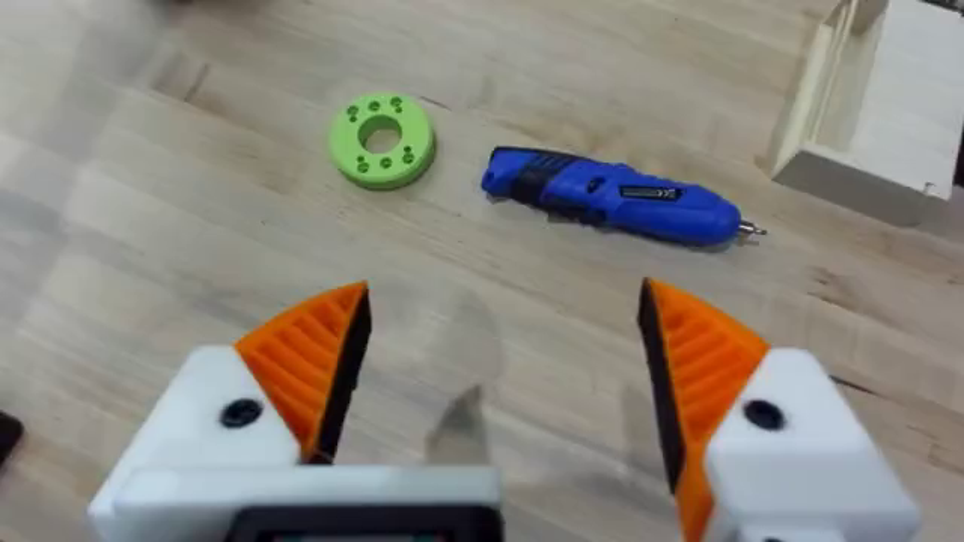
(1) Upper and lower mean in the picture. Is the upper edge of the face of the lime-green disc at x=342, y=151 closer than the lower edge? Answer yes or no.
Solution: No.
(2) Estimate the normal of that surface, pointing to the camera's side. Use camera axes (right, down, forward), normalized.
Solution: [-0.02, -0.30, -0.95]
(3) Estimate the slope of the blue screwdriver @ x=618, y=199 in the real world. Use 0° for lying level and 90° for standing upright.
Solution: 2 deg.
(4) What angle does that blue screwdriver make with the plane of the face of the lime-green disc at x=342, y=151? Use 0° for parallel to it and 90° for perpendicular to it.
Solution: 3 deg.
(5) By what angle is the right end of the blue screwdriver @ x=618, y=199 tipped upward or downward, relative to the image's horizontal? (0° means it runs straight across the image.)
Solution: Downward by 14 deg.
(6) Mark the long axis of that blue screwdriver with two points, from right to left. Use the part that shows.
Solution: x=765, y=235 and x=485, y=166
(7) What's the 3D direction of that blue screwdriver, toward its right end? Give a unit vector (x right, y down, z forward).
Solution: [0.95, 0.26, -0.15]
